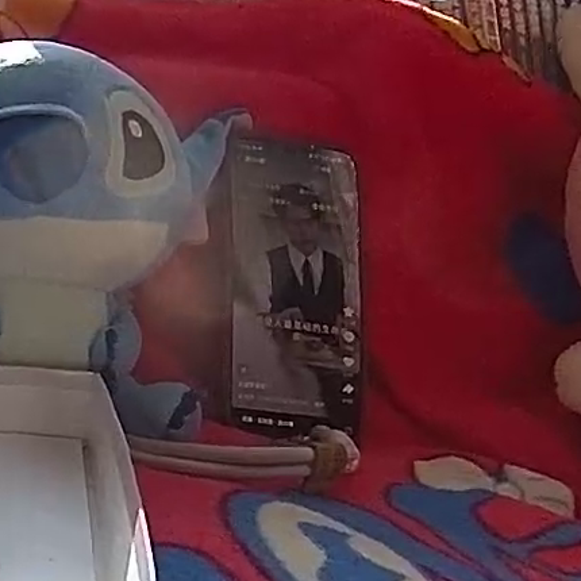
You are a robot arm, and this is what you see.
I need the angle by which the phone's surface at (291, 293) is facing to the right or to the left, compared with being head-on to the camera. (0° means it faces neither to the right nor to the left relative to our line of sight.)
16 degrees right
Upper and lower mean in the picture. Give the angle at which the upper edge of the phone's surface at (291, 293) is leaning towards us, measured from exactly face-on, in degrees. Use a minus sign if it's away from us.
-13
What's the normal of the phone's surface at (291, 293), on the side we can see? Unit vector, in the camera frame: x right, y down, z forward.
x=0.26, y=-0.21, z=-0.94
